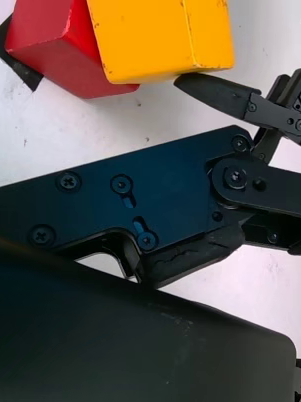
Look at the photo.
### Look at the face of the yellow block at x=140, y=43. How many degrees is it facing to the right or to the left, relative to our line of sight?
left by 32°

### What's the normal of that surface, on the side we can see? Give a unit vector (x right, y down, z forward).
(-0.51, 0.38, -0.77)

